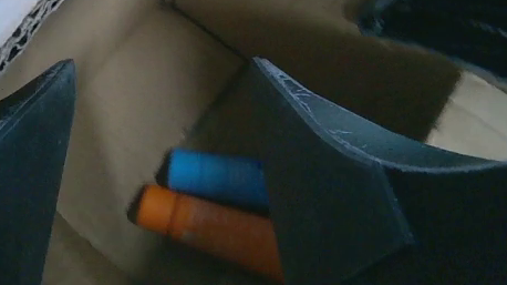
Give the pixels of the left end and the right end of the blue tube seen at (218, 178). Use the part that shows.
(167, 167) and (271, 189)
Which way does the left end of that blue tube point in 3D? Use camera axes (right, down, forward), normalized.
(-0.98, -0.18, -0.12)
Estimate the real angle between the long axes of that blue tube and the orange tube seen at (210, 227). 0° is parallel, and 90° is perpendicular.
7 degrees
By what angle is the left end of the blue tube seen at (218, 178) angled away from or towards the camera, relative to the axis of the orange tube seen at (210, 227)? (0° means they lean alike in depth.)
towards by 2 degrees
